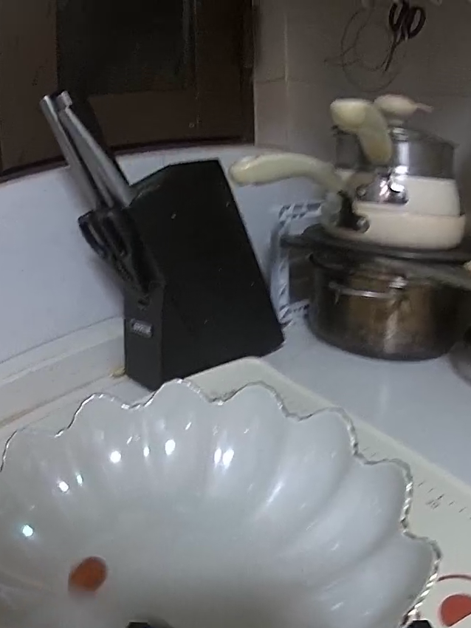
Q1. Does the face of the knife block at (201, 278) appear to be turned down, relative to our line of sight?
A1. Yep.

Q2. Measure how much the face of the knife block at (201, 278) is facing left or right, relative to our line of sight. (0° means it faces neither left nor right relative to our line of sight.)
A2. 34° right.

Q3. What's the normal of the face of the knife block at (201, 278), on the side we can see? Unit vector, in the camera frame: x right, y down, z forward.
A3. [0.61, 0.22, -0.76]

